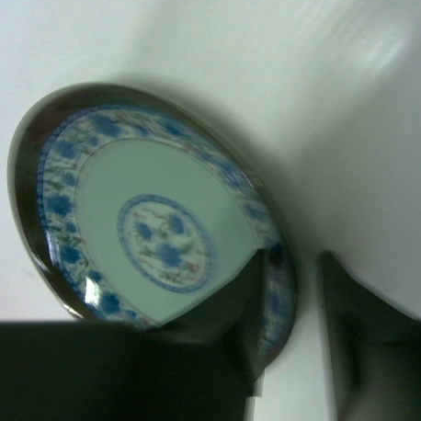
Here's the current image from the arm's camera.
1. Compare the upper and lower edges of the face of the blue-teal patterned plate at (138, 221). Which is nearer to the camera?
the upper edge
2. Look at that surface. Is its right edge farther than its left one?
nope
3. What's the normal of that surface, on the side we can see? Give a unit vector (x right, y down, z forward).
(-0.47, 0.41, -0.78)
